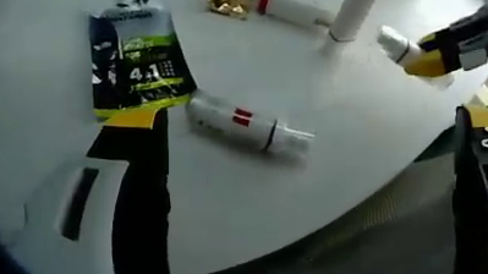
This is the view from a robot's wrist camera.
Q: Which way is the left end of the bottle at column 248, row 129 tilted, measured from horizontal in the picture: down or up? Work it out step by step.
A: Ends: left column 187, row 103; right column 310, row 148
Result: Up.
